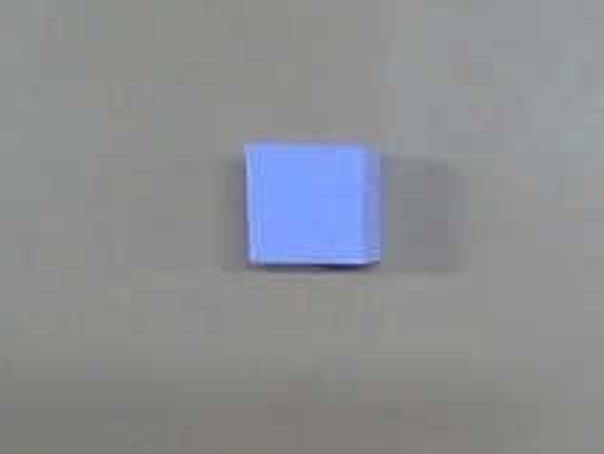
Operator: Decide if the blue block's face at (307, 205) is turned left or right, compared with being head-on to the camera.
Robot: left
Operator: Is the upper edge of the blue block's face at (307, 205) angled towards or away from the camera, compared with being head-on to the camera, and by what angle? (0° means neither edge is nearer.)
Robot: towards by 2 degrees
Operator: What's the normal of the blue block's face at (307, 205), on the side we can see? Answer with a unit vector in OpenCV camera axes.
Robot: (-0.25, 0.05, -0.97)
